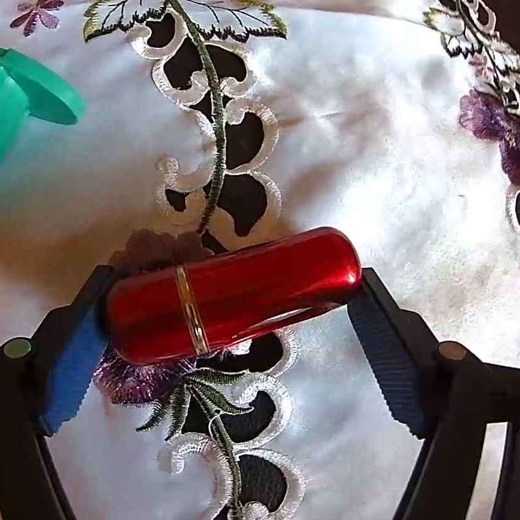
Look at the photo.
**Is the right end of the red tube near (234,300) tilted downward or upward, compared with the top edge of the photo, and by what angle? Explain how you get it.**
Ends: right (358,259); left (107,331)
Result: 16° up.

